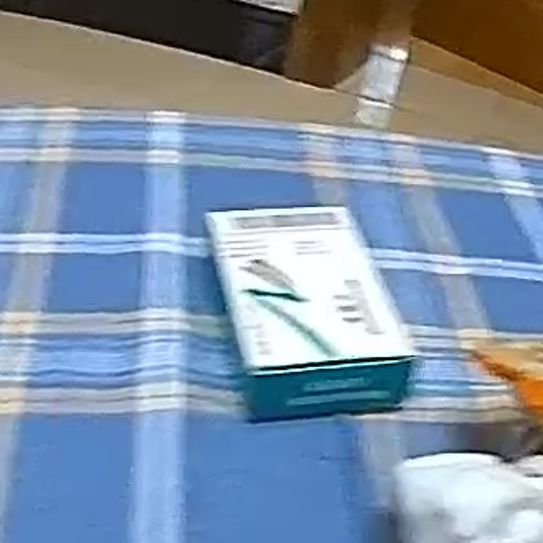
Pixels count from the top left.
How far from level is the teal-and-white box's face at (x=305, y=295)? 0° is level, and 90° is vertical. 3°
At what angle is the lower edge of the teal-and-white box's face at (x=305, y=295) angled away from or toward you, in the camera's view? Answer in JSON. {"direction": "toward", "degrees": 56}
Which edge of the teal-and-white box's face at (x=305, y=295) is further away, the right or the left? the right edge
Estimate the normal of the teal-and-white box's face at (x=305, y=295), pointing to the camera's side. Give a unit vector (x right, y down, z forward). (0.07, -0.84, -0.54)
